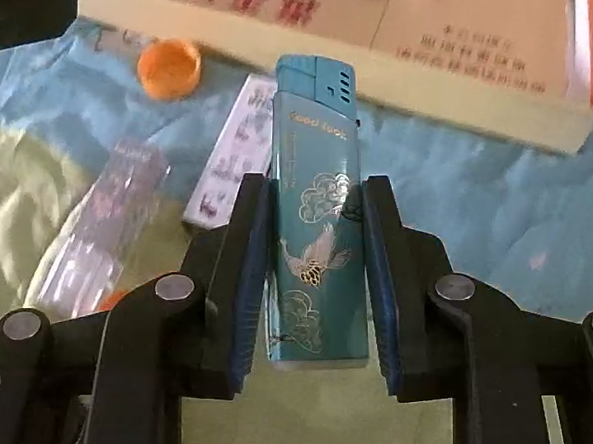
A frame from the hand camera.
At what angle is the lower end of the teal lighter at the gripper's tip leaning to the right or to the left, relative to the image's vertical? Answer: 1 deg right.
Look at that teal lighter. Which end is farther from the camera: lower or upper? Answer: Upper.
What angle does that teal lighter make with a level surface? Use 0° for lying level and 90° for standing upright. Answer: 9 deg.
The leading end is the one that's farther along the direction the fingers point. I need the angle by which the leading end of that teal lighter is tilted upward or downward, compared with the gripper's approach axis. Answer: 41 deg up.
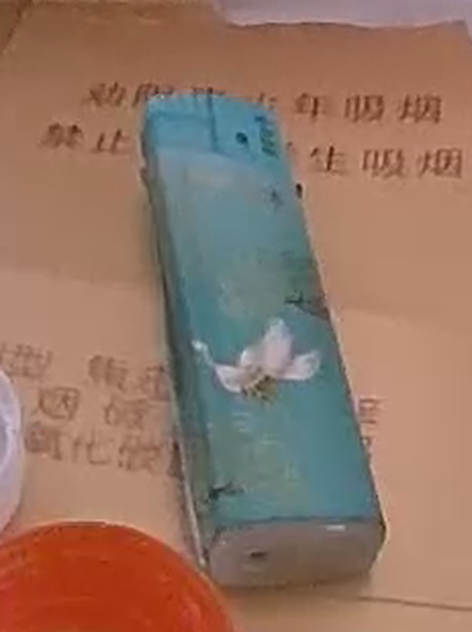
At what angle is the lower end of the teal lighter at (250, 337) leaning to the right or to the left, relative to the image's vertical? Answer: 9 deg right.
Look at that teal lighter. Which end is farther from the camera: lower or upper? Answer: Upper.
